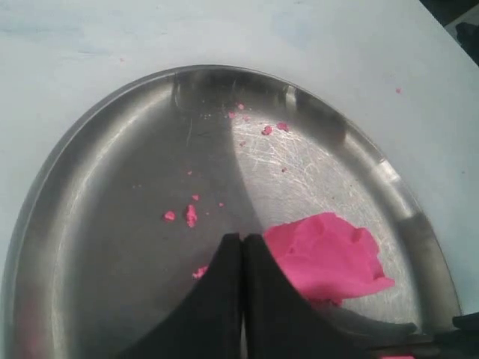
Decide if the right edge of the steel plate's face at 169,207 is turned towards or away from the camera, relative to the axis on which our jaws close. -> away
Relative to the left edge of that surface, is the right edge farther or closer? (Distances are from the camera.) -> farther
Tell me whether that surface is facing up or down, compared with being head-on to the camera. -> up
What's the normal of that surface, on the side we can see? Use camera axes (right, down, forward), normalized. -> x=0.49, y=-0.39, z=-0.78
